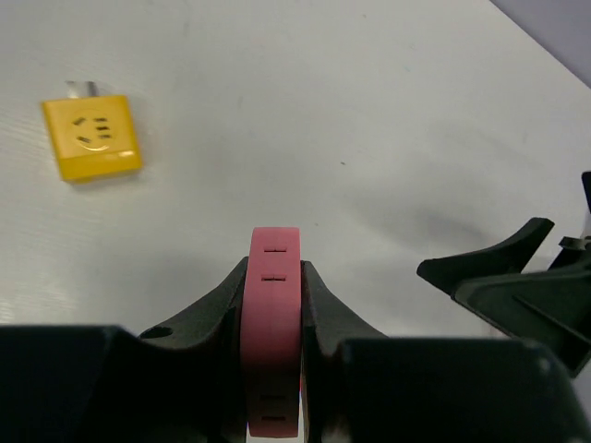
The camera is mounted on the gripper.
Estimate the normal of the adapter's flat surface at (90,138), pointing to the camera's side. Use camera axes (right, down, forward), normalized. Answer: [0.47, 0.04, -0.88]
